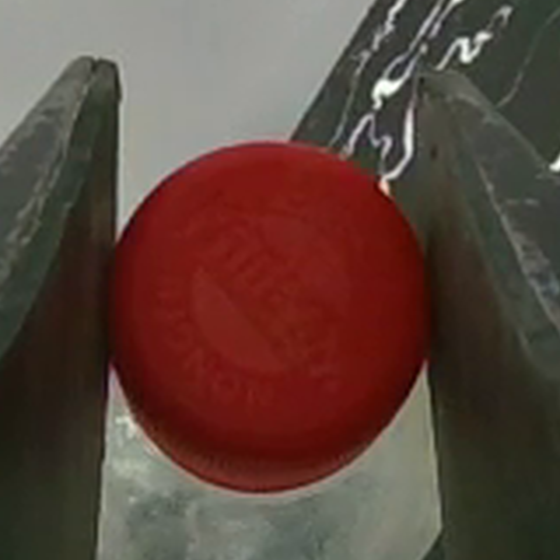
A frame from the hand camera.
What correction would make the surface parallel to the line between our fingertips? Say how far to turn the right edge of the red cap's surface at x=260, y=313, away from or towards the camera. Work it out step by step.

Normal (right, down, forward): (0.05, -0.27, -0.96)
Line between the fingertips: (1.00, -0.01, -0.02)
Result: Turn it towards the camera by 4°

